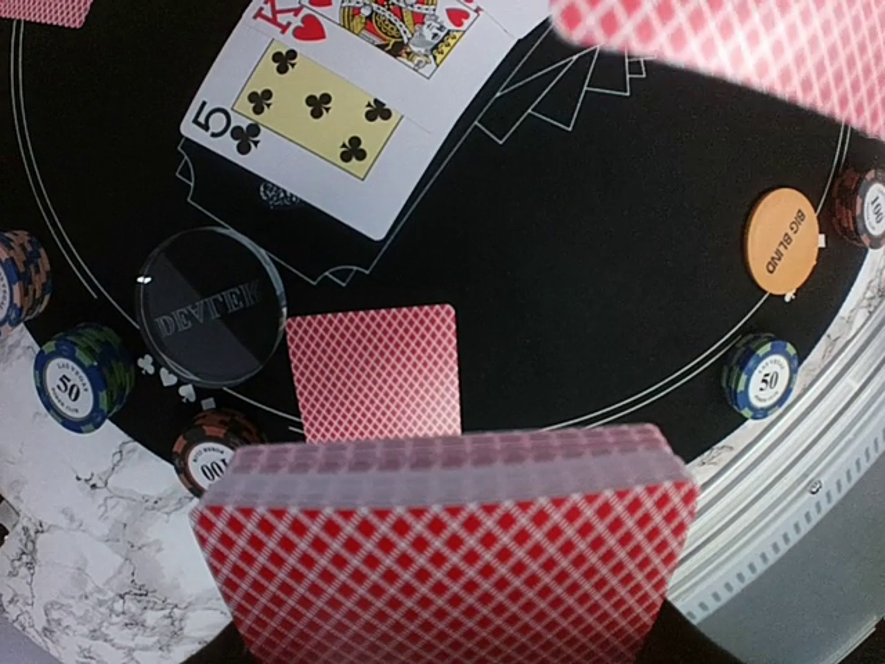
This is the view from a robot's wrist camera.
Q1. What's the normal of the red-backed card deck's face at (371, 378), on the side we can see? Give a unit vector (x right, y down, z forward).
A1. [0.08, 0.30, -0.95]

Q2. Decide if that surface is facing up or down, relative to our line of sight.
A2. Down

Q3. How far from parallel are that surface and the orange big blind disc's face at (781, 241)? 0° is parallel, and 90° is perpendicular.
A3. 2 degrees

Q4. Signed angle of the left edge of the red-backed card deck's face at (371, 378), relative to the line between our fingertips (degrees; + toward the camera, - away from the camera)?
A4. 6

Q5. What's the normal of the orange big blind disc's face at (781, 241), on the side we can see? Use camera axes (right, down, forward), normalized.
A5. [0.05, 0.28, -0.96]

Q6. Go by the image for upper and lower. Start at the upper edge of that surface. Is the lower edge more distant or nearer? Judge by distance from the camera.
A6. More distant

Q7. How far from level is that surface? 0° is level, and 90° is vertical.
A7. 2 degrees

